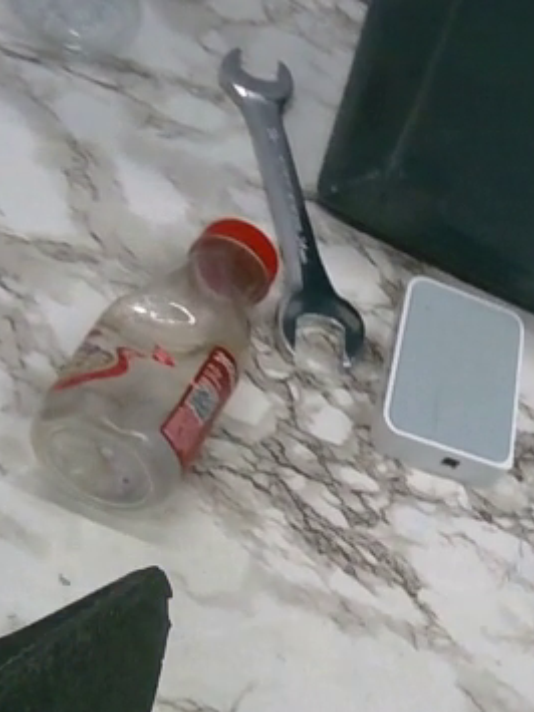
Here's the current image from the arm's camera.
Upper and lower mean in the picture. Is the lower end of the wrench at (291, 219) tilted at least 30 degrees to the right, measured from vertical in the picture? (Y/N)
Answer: N
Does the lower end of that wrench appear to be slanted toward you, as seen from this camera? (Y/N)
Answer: Y
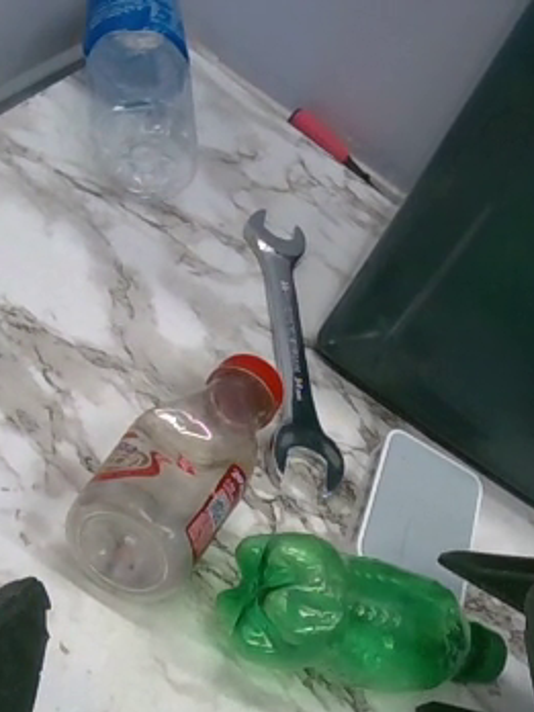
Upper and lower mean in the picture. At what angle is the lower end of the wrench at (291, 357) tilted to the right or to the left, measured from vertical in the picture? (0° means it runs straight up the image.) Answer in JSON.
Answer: {"direction": "right", "degrees": 8}
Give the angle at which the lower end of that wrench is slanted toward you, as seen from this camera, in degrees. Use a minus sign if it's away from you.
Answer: 42
